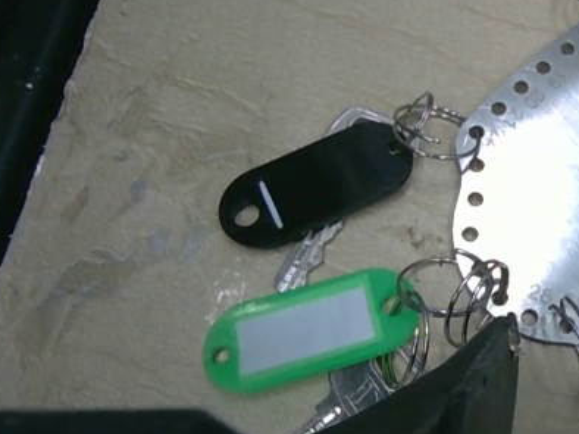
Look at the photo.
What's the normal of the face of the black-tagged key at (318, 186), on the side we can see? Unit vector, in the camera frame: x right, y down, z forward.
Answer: (-0.24, -0.30, -0.92)
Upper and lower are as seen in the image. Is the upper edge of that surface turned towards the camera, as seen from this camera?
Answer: No.
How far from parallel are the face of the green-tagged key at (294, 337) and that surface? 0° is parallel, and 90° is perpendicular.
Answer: 2 degrees.
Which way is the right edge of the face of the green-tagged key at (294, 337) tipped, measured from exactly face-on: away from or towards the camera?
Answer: Towards.
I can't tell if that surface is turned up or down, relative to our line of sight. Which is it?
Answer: Up.
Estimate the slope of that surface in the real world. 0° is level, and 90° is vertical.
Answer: 2 degrees.
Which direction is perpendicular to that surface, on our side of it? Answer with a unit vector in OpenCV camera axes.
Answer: (-0.23, -0.34, -0.91)
